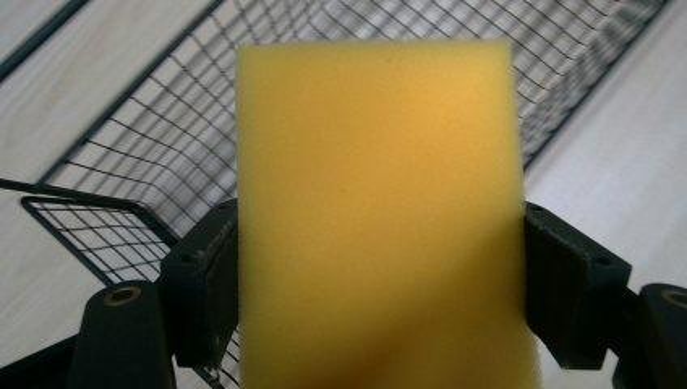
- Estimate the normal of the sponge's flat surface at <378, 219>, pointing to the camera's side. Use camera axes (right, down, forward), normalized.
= (0.05, -0.03, -1.00)
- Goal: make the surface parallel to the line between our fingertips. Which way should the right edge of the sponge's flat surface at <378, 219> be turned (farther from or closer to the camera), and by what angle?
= Turn it 3° closer to the camera
